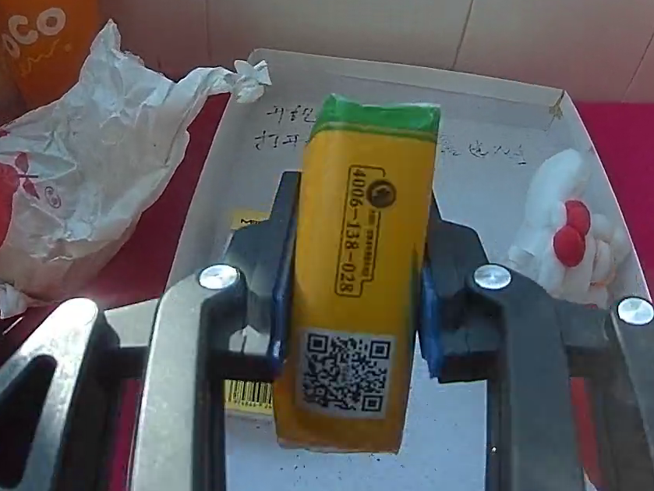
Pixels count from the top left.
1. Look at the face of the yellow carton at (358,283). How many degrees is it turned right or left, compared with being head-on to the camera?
4 degrees right
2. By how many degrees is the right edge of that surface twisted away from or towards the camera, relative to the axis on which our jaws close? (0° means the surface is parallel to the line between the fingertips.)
2 degrees away
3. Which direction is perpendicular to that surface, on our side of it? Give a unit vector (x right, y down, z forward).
[0.00, 0.04, -1.00]
